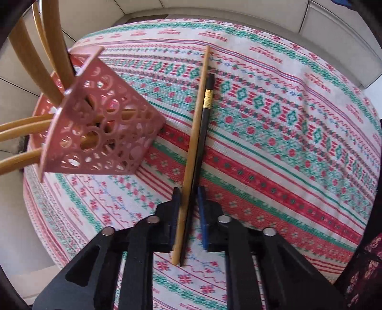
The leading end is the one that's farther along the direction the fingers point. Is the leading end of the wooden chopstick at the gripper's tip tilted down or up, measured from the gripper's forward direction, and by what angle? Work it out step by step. Ends: upper [207, 45]; lower [176, 264]
Axis, lower to upper (right, down, forward): [0.14, -0.98, 0.12]
Fingers: [-0.01, -0.26, 0.97]
Result: 68 degrees up
